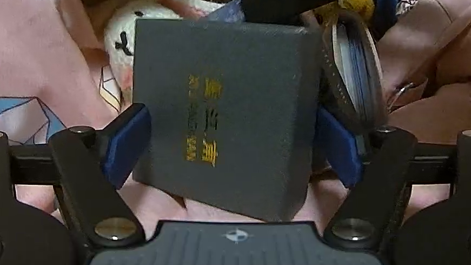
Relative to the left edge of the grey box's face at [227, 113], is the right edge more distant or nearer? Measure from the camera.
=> nearer
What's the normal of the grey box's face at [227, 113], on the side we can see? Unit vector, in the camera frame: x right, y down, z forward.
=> (-0.49, 0.06, -0.87)
